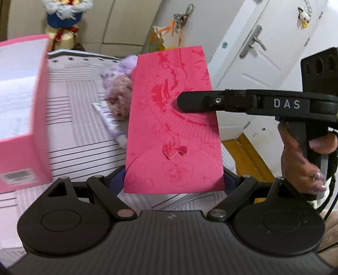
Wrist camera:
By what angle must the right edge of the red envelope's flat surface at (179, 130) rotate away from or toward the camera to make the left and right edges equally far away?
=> Turn it 7 deg away from the camera
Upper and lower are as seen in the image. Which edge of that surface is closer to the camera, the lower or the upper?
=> The lower edge
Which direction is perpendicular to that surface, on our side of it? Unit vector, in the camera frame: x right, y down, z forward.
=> (-0.17, -0.25, -0.95)
